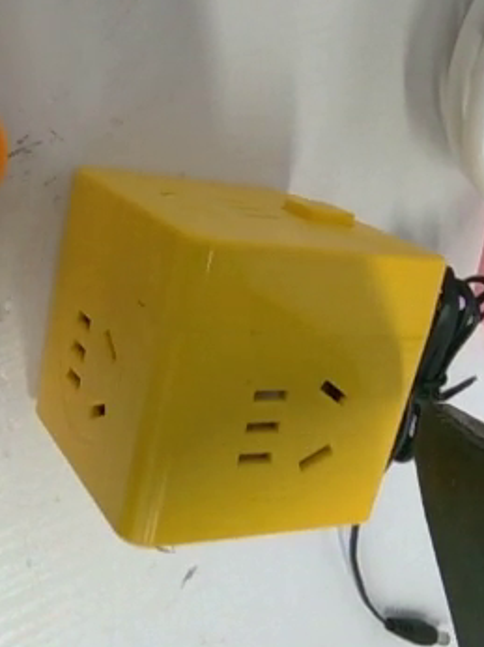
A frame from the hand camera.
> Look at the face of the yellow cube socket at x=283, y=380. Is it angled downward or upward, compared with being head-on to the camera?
downward
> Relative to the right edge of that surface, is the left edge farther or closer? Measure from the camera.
closer
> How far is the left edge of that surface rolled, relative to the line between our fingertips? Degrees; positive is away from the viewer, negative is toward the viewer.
-25
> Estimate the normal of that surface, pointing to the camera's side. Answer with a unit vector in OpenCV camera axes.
[0.47, 0.34, -0.82]
